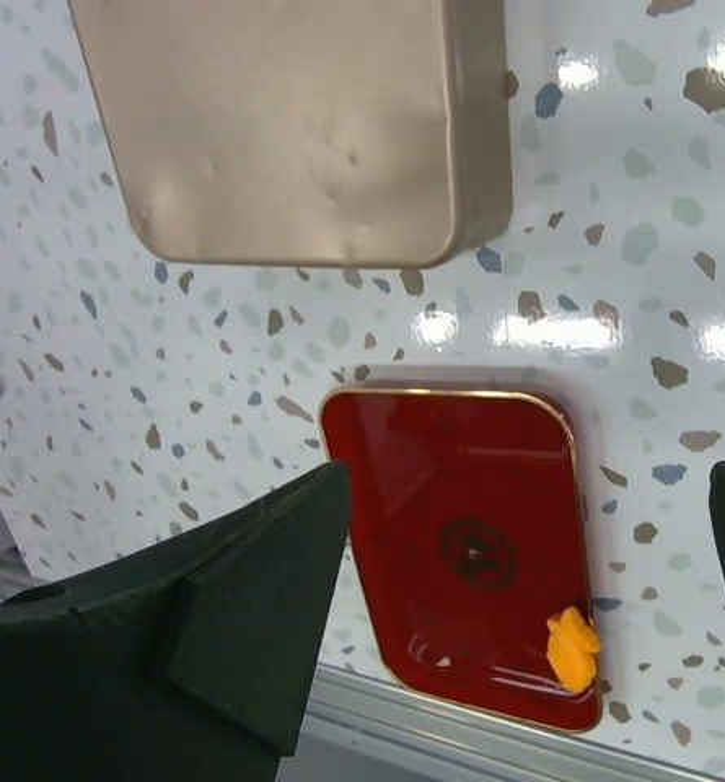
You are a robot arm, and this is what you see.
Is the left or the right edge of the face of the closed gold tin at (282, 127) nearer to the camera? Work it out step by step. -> Normal (right, down, forward): x=-0.54, y=0.36, z=-0.76
Result: Right.
